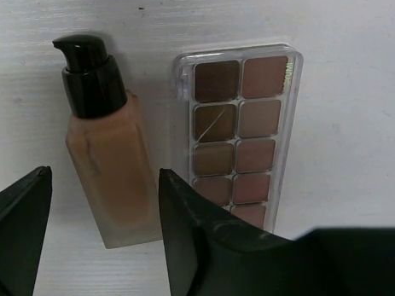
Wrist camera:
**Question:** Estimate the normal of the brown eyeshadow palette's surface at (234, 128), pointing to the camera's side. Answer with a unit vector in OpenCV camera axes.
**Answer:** [0.21, 0.52, -0.83]

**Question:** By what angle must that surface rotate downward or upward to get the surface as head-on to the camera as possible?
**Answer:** Turn it 29 degrees up

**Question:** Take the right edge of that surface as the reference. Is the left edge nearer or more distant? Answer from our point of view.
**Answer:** Nearer

